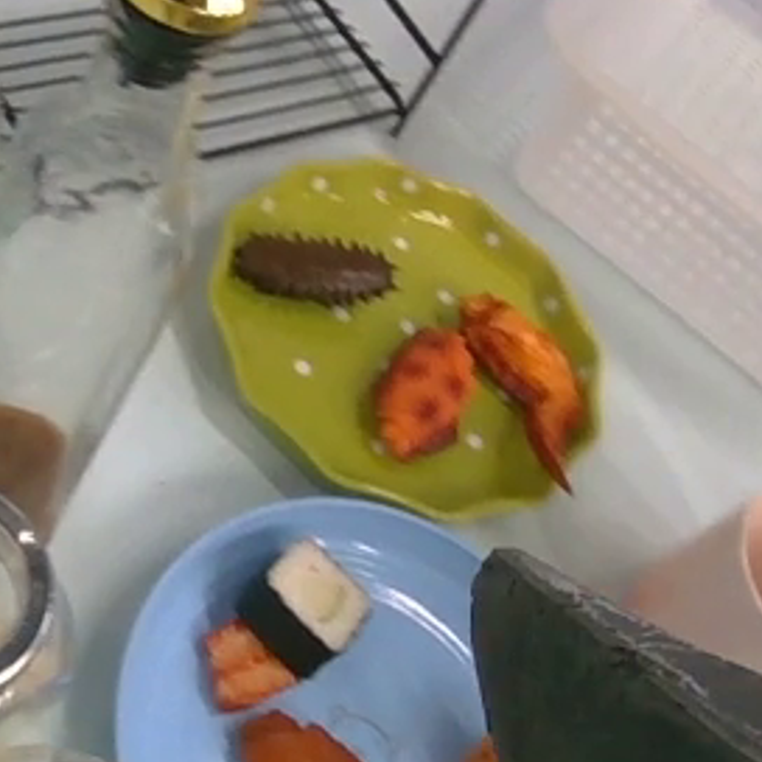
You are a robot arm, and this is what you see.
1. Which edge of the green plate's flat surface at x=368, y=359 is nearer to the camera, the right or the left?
left
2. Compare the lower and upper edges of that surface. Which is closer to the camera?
lower
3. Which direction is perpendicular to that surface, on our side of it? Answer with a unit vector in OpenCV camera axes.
[0.43, -0.50, -0.75]
